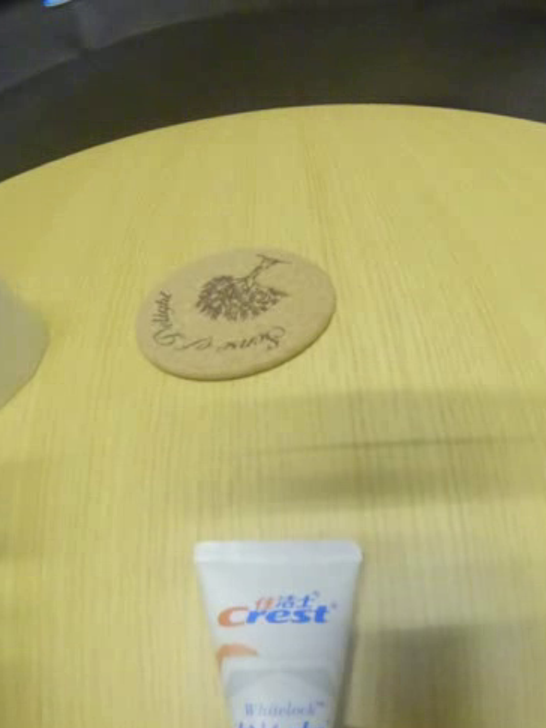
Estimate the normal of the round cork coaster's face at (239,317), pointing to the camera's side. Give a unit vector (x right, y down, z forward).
x=-0.16, y=-0.59, z=-0.79
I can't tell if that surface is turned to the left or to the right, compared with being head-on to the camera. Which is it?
To the left
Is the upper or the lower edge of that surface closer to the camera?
The lower edge
